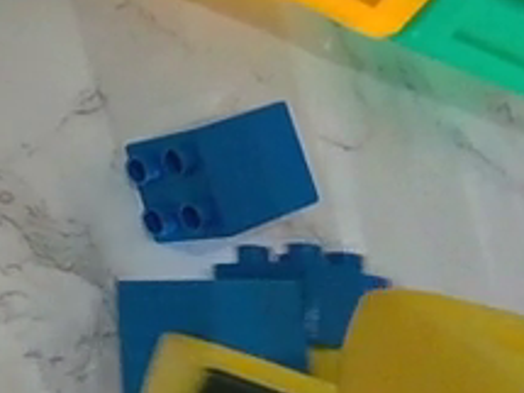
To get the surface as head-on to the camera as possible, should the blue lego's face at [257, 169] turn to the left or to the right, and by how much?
Turn it 45 degrees left
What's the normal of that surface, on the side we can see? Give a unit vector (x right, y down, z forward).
[0.70, -0.12, -0.70]
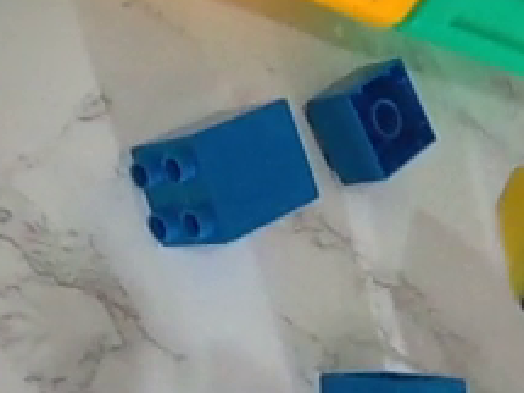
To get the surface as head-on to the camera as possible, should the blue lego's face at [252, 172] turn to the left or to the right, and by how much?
Turn it 40 degrees left
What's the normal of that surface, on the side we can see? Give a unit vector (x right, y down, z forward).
[0.65, -0.08, -0.75]
